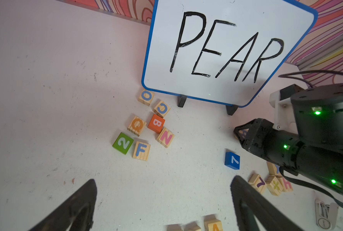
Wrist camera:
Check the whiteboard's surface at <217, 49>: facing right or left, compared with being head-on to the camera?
right
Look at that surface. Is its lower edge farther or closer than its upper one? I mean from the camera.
farther
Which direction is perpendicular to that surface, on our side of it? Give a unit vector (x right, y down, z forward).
x=0.15, y=0.67, z=-0.73
